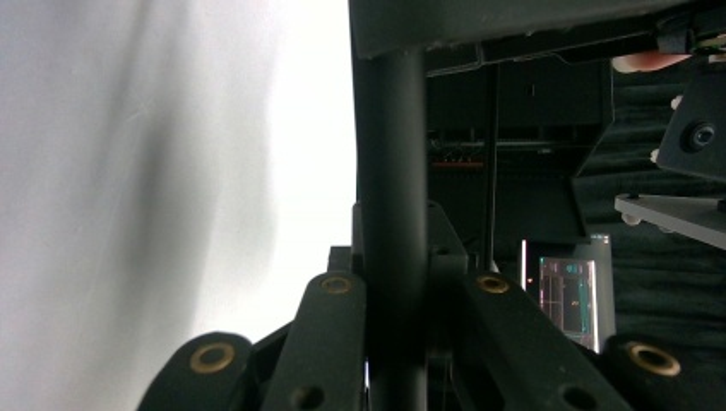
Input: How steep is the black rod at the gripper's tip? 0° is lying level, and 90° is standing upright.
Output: 1°
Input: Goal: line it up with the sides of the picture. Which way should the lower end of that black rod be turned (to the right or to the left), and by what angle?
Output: Turn it 1° left
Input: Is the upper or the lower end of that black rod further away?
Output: Lower
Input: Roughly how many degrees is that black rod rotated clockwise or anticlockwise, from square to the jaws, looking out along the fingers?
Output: 3° anticlockwise
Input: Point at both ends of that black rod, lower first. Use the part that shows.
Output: (x=398, y=410) and (x=391, y=53)
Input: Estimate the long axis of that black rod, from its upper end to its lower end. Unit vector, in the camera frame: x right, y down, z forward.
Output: x=0.04, y=0.96, z=0.27
